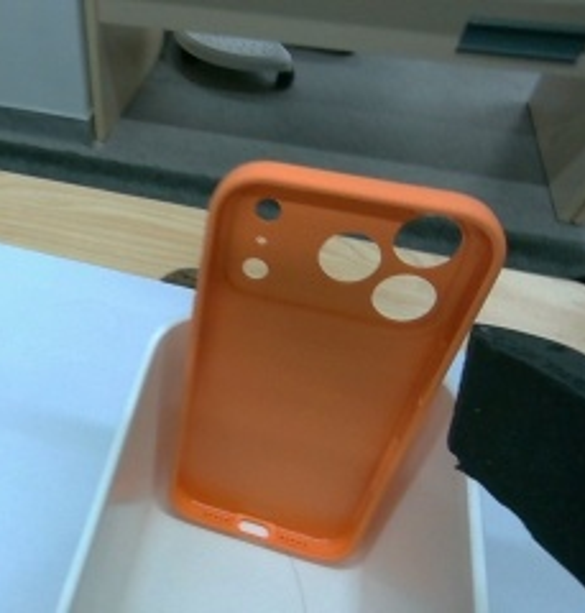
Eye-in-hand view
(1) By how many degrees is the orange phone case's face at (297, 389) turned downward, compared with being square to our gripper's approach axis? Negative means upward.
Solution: 17
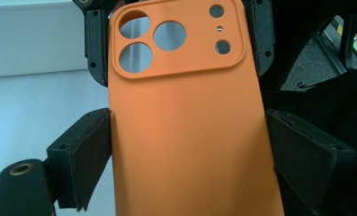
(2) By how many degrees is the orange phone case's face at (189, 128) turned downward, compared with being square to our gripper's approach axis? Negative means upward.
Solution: -30
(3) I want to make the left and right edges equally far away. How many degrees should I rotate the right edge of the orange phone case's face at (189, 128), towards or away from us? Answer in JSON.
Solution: {"turn": "towards", "degrees": 4}
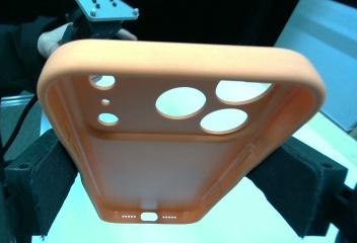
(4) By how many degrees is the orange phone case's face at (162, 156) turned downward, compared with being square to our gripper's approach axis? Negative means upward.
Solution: 33
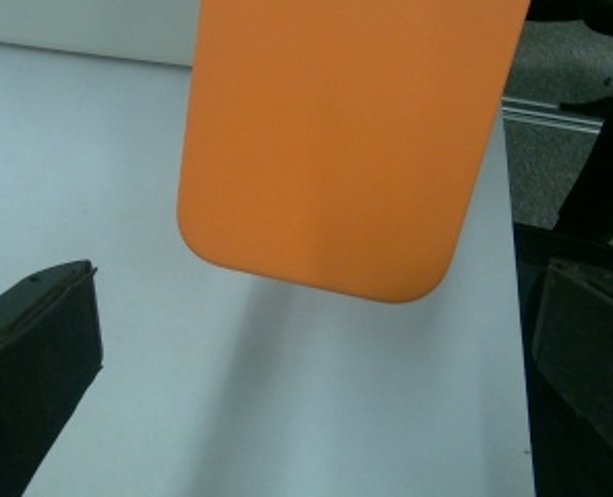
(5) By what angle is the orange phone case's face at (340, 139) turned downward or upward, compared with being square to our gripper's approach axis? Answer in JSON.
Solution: {"direction": "up", "degrees": 3}
